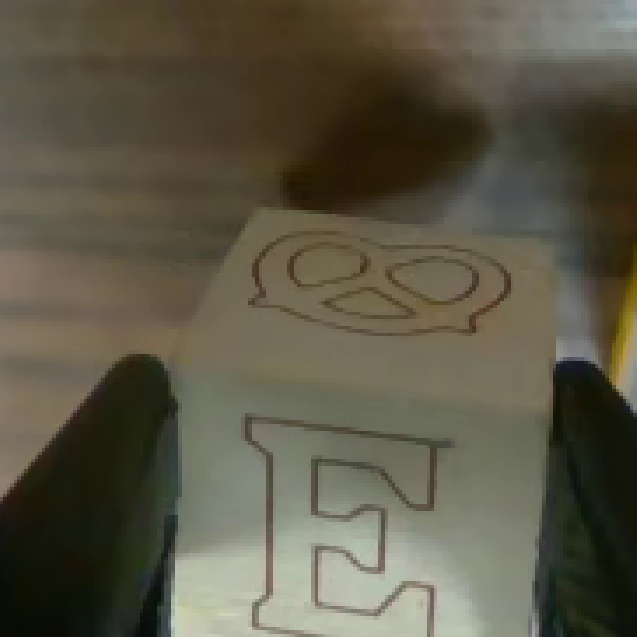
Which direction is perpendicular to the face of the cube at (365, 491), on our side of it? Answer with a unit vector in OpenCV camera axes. (-0.13, 0.46, -0.88)
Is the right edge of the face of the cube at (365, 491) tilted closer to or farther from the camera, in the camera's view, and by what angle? closer to the camera by 6°
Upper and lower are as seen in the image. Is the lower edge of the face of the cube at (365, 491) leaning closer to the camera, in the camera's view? no
